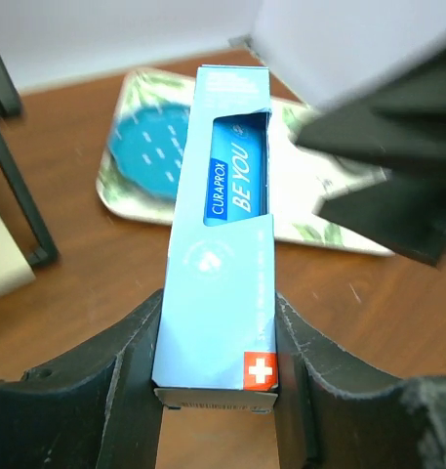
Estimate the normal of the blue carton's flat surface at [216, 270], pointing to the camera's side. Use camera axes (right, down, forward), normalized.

x=0.00, y=-0.57, z=-0.82

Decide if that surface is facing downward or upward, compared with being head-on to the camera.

Up.

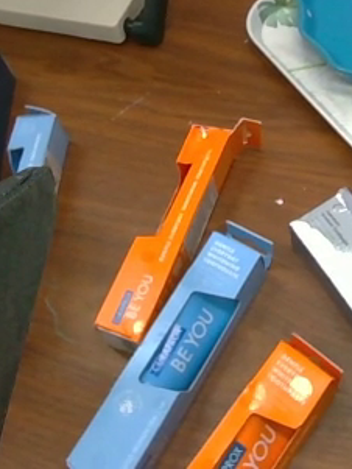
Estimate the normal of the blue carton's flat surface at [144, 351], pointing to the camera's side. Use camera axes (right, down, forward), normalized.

x=-0.18, y=-0.42, z=-0.89

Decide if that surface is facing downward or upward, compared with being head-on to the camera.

Up.

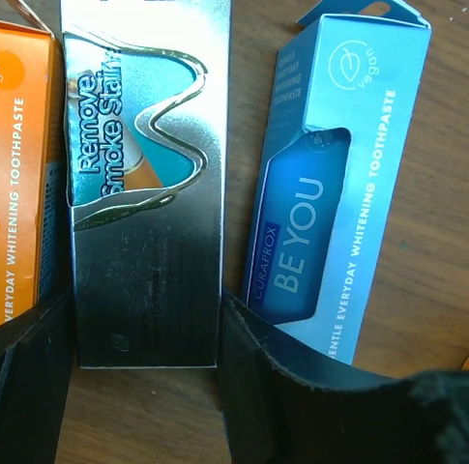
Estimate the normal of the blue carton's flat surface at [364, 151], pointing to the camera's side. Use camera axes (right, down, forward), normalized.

x=0.16, y=0.20, z=-0.97

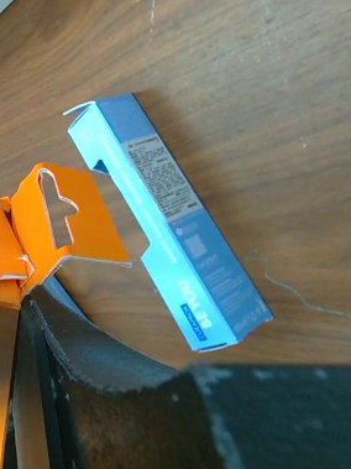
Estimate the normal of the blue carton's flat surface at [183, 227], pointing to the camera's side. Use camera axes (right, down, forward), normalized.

x=0.63, y=-0.36, z=-0.68

